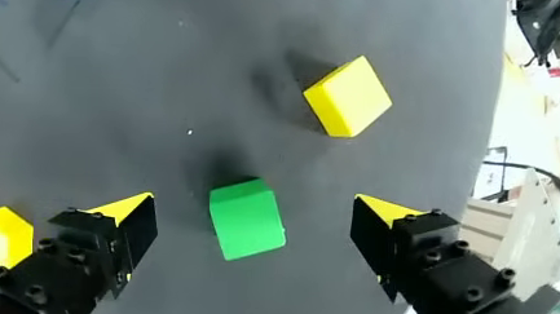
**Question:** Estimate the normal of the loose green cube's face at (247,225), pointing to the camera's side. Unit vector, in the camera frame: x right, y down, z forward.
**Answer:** x=0.22, y=0.06, z=-0.97

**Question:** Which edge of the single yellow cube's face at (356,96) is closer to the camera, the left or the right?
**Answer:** The left edge

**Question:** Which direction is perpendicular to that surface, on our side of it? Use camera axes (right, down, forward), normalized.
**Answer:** x=0.23, y=0.10, z=-0.97

